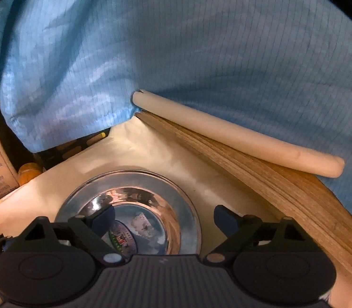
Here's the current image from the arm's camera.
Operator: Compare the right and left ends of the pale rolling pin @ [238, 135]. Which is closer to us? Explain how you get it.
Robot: Ends: right [338, 181]; left [130, 102]
Axis, left to right (right, down, forward): x=0.84, y=0.35, z=-0.41
Result: Right
